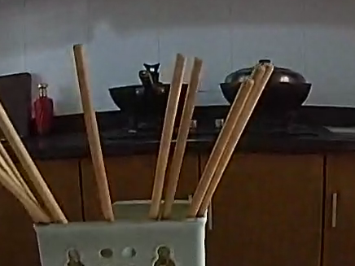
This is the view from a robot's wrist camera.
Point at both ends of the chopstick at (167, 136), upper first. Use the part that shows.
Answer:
(182, 54) and (152, 219)
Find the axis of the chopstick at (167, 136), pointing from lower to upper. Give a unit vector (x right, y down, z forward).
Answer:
x=0.16, y=-0.88, z=-0.44
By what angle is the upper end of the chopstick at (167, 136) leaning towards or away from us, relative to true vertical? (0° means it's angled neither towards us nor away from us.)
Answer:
25° towards.
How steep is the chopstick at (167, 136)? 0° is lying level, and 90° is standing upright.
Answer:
63°.
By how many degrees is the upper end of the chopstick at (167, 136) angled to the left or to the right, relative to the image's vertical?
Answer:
10° right.
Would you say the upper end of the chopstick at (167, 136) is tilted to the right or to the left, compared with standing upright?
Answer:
Right.
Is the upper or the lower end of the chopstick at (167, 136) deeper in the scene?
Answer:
Lower.
